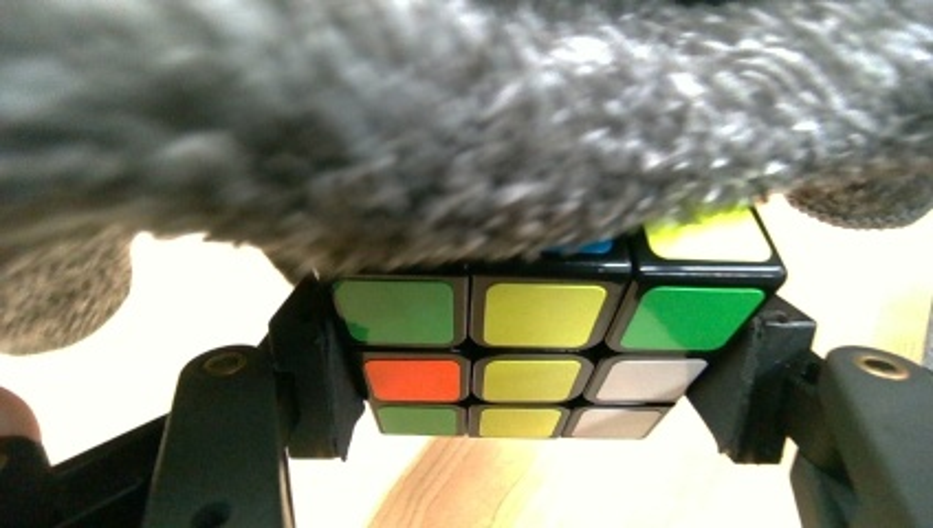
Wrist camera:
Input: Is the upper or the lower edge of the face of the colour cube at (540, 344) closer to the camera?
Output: the upper edge
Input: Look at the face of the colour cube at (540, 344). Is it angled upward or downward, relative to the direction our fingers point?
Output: down
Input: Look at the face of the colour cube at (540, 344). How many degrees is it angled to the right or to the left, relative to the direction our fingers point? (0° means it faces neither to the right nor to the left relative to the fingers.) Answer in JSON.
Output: {"direction": "left", "degrees": 1}
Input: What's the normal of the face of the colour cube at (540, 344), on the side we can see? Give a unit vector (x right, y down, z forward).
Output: [-0.01, 0.72, -0.70]
